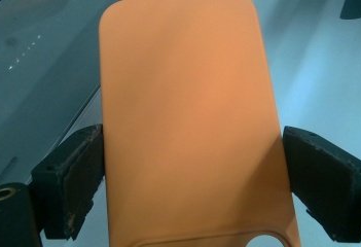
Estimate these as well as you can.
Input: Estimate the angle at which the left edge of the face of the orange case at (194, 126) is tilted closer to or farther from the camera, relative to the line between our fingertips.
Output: 1° farther
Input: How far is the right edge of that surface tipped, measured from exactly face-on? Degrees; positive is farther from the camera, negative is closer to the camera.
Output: 5
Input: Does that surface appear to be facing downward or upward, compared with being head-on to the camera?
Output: up
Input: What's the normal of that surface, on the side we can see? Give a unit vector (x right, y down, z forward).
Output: [0.02, -0.18, -0.98]
